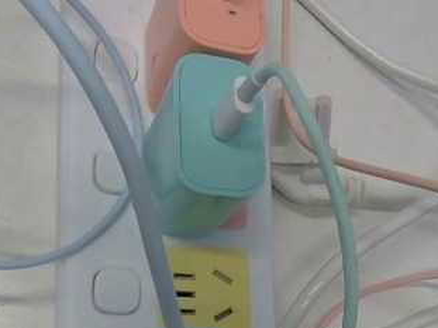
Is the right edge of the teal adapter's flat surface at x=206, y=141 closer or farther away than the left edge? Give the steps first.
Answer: Normal (right, down, forward): x=0.32, y=-0.34, z=-0.88
Result: farther away
